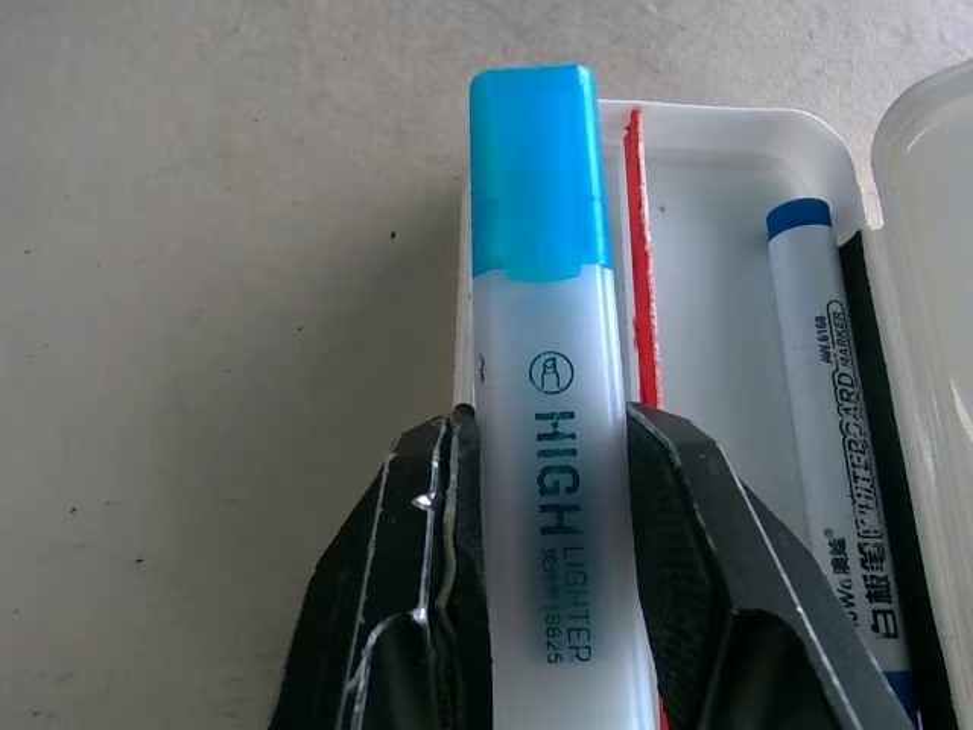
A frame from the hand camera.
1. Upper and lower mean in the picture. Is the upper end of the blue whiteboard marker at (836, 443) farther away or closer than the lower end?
Farther away.
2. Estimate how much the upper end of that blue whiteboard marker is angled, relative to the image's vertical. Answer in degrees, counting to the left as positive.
11
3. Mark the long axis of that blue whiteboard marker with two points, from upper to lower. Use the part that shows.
(788, 201) and (891, 726)
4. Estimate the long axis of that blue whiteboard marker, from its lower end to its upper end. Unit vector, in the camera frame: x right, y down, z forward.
[-0.01, -0.95, 0.31]
